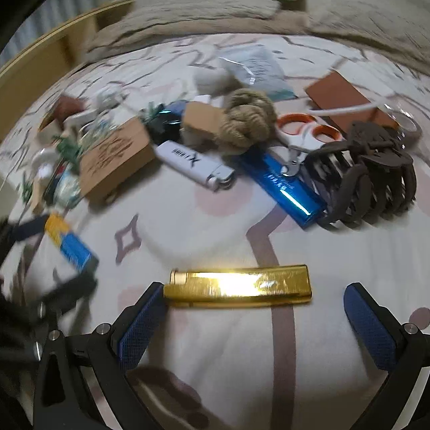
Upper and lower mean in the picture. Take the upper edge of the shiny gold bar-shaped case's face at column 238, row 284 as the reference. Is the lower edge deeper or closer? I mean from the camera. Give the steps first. Normal (right, down, forward): x=-0.21, y=-0.54, z=-0.81
Result: Closer.
